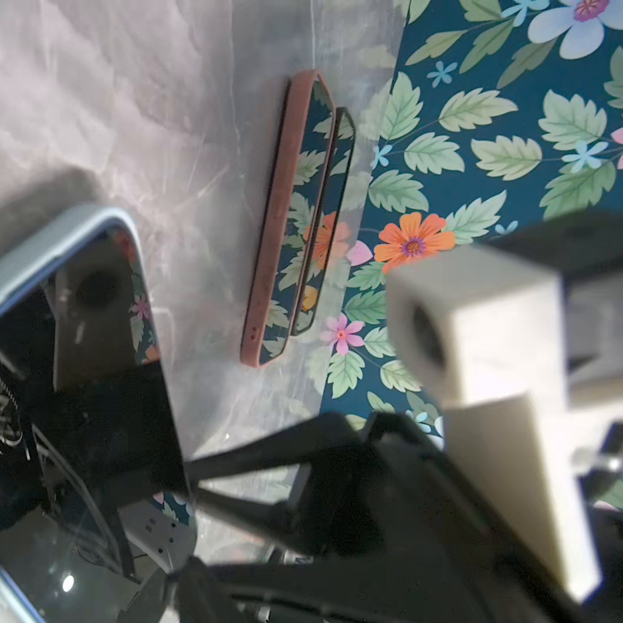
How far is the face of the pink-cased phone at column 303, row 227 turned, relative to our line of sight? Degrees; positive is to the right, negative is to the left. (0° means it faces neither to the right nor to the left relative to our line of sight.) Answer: 77
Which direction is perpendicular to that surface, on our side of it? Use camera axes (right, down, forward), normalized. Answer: (0.97, 0.19, -0.18)
